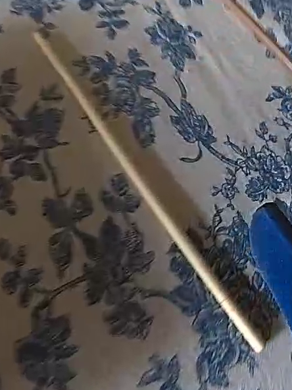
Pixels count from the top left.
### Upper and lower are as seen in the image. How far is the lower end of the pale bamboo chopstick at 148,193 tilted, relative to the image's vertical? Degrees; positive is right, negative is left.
35

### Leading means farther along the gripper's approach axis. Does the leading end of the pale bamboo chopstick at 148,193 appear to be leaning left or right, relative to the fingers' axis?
Left.

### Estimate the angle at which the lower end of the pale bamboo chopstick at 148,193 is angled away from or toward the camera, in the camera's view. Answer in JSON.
{"direction": "toward", "degrees": 17}

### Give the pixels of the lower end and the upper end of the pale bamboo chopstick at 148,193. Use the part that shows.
261,351 and 35,31

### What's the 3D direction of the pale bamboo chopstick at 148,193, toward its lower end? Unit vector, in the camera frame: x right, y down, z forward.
(0.56, 0.80, -0.23)

